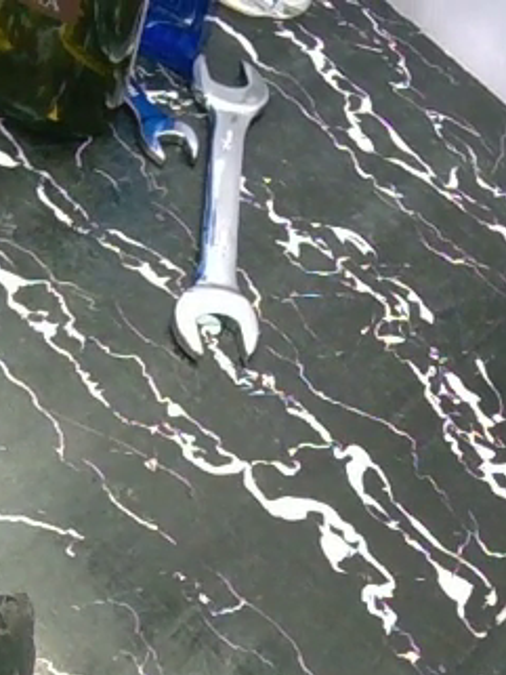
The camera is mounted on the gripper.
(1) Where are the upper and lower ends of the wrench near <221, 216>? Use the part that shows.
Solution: <235, 60> and <209, 359>
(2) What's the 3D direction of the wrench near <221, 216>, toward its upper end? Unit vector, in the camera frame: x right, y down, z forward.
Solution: x=0.05, y=-0.76, z=0.64
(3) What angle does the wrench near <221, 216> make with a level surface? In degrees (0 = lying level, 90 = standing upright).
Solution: 0°
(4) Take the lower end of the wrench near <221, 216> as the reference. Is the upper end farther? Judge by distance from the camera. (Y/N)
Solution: Y
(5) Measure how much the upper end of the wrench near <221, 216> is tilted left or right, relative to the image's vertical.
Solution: 5° right
